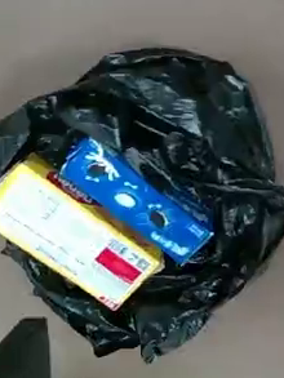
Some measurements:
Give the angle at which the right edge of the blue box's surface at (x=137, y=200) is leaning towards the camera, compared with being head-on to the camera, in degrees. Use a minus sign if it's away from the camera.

8

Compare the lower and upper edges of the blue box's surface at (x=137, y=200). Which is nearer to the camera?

Upper.

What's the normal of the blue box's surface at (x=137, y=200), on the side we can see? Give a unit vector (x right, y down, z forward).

x=-0.11, y=0.41, z=-0.91

